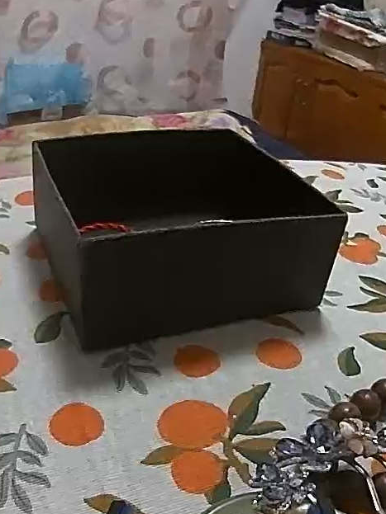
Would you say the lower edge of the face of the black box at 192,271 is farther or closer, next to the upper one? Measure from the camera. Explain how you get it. Normal (right, down, forward): (0.40, 0.52, -0.75)
Result: farther
